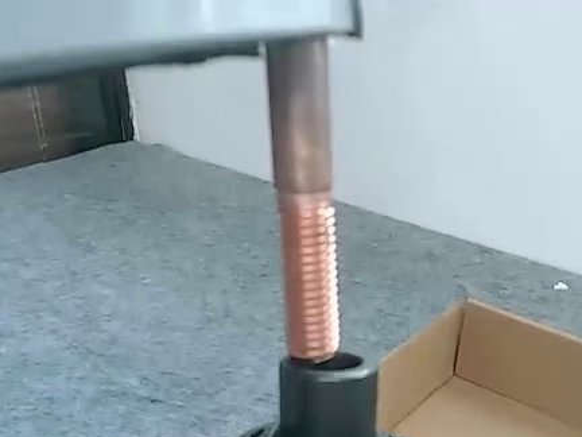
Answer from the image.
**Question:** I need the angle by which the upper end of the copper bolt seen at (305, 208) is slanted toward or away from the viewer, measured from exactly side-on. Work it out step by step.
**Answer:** Ends: upper (293, 38); lower (316, 361)
Axis, lower to upper (right, down, forward): x=-0.07, y=-0.99, z=-0.12
Result: toward by 6°

